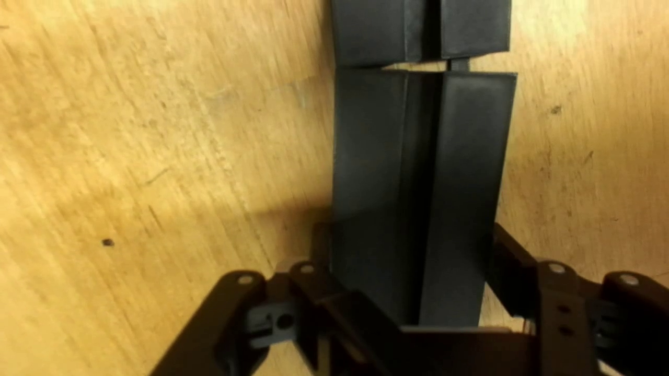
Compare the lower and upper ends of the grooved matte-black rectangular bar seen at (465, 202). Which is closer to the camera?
the upper end
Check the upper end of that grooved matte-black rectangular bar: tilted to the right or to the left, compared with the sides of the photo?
to the right
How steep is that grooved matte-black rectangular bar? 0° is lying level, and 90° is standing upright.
1 deg
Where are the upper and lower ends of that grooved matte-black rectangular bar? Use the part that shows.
(484, 72) and (447, 331)
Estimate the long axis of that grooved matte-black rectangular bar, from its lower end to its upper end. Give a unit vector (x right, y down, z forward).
(0.03, -0.96, -0.29)
